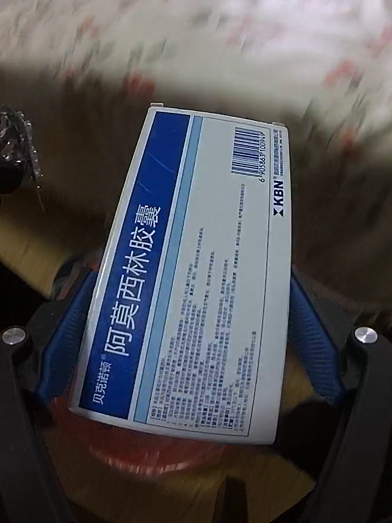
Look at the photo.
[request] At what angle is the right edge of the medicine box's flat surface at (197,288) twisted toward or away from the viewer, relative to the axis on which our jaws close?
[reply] 2 deg away
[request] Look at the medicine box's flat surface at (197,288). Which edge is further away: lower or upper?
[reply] upper
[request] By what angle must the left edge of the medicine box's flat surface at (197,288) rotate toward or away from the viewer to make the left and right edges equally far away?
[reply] turn it 4 deg away from the viewer
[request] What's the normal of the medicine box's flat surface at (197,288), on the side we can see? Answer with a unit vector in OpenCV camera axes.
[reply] [0.06, -0.34, -0.94]
